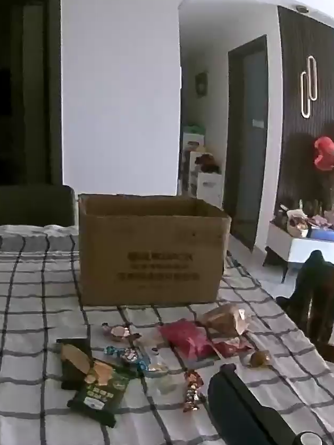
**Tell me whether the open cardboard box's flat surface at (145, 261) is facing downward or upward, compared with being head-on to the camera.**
Down

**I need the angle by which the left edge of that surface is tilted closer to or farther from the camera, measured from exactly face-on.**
Closer by 12 degrees

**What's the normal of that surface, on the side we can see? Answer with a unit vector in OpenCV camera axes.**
x=0.26, y=0.31, z=-0.92

